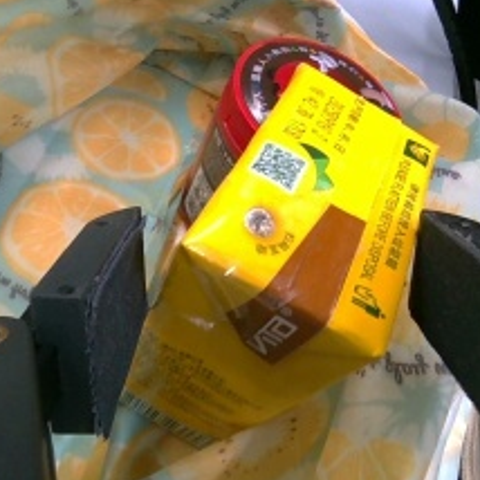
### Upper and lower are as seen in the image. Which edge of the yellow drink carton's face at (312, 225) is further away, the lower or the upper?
upper

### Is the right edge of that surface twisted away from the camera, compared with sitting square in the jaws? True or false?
true

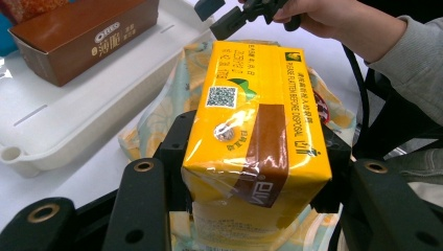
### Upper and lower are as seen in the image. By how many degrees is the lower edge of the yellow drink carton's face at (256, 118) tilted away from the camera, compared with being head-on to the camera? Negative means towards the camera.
-39

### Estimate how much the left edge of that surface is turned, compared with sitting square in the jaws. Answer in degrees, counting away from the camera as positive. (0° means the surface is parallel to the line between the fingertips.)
-2

